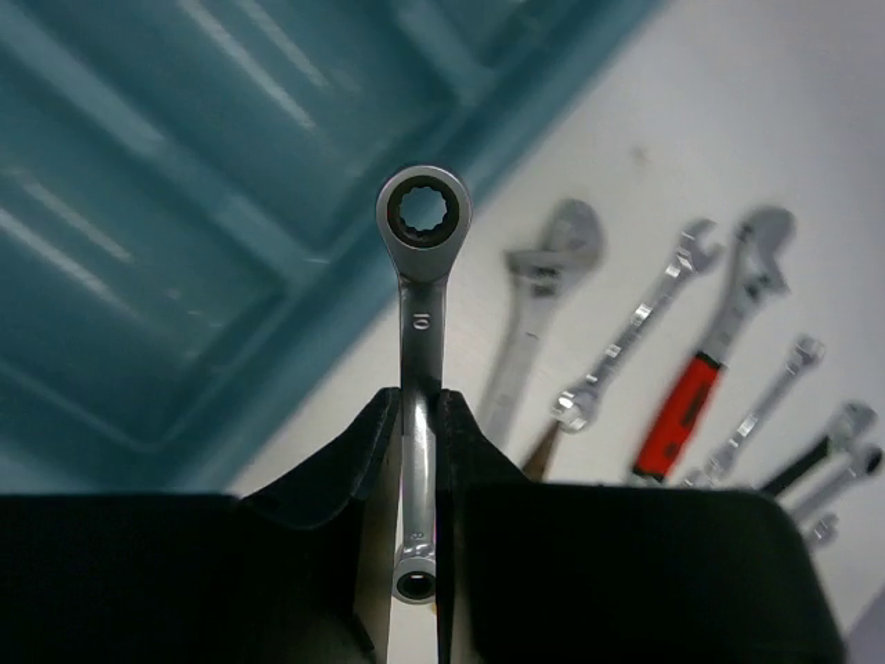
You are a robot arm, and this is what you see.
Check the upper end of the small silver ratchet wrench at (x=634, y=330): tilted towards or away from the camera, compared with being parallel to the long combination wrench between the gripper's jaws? Away from the camera.
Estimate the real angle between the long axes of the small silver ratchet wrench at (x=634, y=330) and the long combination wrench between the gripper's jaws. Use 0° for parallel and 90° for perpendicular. 42 deg.
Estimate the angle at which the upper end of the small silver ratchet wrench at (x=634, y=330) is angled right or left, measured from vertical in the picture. Right by 37 deg.
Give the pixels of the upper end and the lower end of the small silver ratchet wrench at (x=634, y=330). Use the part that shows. (x=715, y=223) and (x=559, y=428)
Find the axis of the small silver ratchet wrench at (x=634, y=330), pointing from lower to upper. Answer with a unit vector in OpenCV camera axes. [0.61, -0.79, 0.01]
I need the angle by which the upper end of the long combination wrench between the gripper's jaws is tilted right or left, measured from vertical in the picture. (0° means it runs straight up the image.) Right by 1 deg.
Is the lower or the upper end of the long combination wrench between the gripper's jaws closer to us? The upper end.
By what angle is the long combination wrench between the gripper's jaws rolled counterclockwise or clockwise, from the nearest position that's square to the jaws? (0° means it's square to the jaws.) Clockwise by 2 deg.
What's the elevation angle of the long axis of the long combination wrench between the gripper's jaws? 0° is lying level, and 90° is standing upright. 10 deg.
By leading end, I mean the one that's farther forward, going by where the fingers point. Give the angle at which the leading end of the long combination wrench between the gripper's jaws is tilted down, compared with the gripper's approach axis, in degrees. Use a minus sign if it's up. -65
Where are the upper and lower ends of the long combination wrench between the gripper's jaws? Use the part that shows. (x=426, y=165) and (x=416, y=603)
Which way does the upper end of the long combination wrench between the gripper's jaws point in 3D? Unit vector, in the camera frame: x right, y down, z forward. [0.04, -0.91, -0.41]
